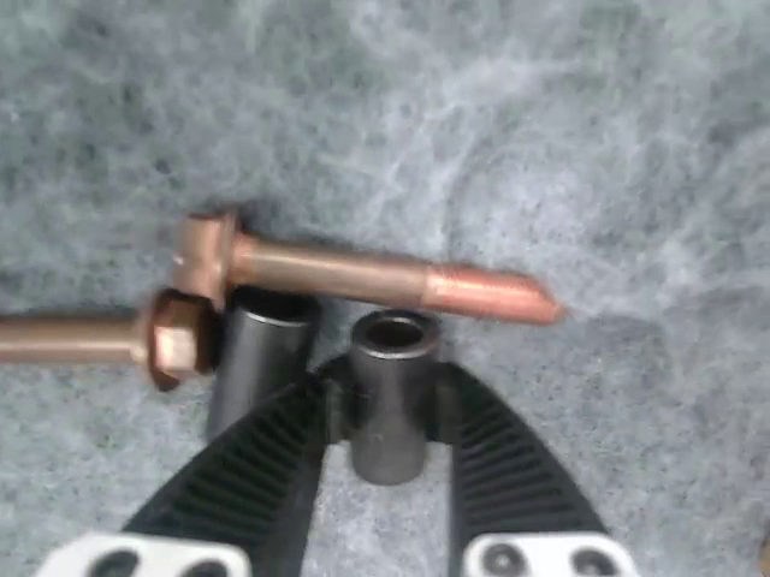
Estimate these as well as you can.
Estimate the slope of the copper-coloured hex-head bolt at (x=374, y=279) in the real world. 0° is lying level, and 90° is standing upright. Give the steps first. Ends: right (x=565, y=305); left (x=175, y=251)
Axis, left to right (right, down, forward): (0.99, 0.14, 0.06)
Up: (0.00, 0.38, -0.92)
Result: 0 degrees
